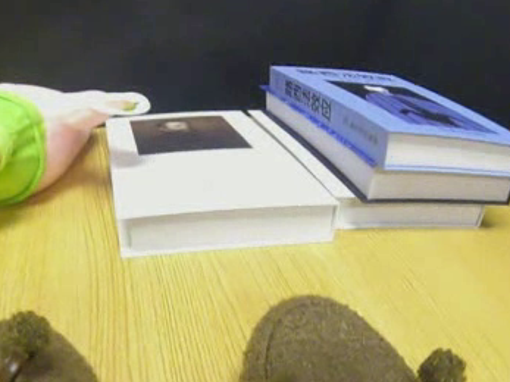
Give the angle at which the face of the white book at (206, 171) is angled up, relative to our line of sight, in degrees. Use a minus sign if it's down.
65
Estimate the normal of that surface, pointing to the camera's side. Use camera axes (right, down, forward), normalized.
[0.06, -0.89, -0.45]
